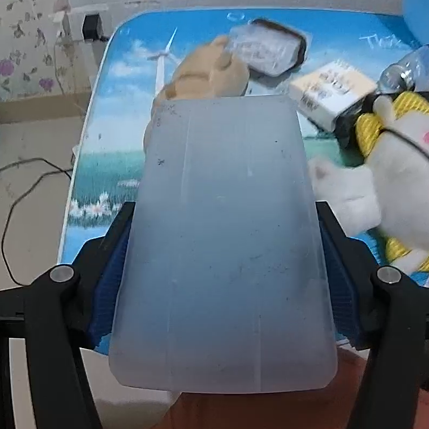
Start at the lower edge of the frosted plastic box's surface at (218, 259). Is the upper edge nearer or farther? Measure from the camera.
Farther.
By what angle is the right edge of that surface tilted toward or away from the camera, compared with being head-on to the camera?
4 deg toward.
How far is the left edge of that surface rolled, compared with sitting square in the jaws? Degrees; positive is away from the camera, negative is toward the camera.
4
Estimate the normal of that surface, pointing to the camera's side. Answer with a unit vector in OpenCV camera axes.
(-0.07, -0.47, -0.88)
